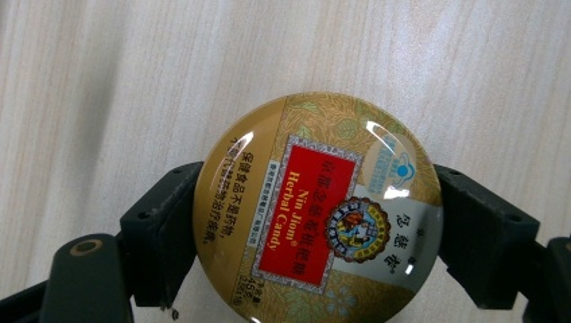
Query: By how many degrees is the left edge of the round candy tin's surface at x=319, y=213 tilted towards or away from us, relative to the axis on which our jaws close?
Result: 1° away.
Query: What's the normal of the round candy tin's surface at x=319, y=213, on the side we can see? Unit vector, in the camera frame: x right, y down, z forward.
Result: (-0.02, 0.03, -1.00)
